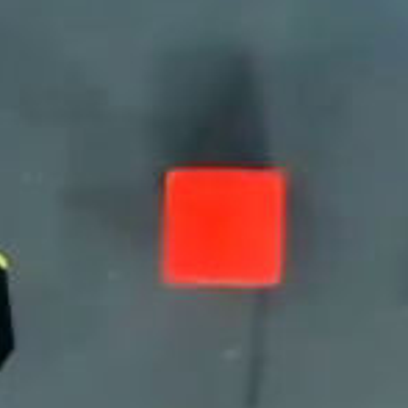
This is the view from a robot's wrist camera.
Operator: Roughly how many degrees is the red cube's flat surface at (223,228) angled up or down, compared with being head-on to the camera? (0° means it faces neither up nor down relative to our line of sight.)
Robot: 8 deg down
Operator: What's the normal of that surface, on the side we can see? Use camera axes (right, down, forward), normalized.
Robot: [-0.02, 0.09, -1.00]
